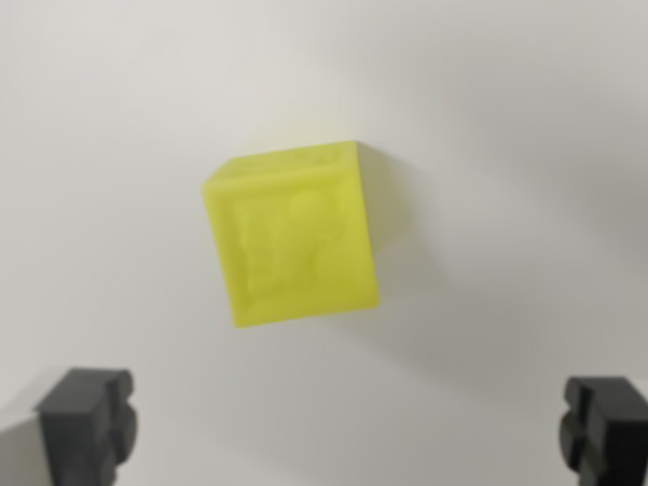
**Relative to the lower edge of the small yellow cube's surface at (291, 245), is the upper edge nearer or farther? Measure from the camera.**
Nearer.

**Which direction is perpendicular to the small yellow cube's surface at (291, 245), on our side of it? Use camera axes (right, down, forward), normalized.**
[-0.04, 0.26, -0.96]

